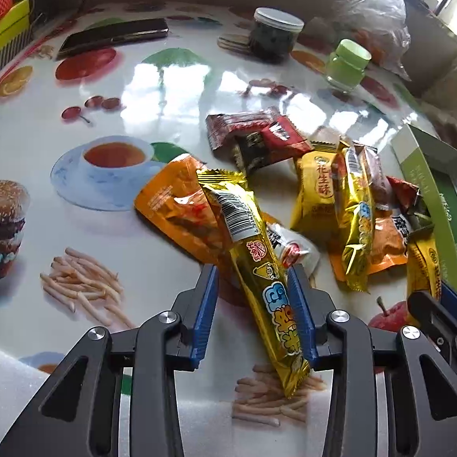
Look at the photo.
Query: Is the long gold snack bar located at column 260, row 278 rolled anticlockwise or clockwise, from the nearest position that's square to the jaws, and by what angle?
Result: Anticlockwise by 22 deg.
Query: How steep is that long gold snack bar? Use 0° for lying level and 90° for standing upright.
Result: 10 deg.
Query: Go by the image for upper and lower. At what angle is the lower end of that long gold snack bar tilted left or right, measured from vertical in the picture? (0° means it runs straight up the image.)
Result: Right by 20 deg.
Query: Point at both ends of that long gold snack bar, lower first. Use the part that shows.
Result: column 302, row 392 and column 219, row 162
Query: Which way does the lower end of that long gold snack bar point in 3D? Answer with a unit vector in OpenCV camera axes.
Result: (0.32, 0.94, -0.14)
